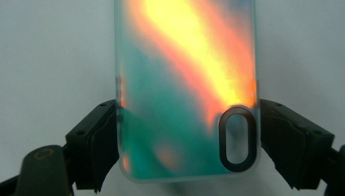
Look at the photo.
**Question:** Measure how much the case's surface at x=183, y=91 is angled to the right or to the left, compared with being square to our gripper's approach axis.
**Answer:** 3° to the right

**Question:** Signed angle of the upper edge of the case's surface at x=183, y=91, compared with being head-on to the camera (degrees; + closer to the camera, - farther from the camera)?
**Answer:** -6

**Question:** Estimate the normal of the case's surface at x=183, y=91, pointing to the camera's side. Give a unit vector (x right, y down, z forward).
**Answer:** (0.05, -0.07, -1.00)

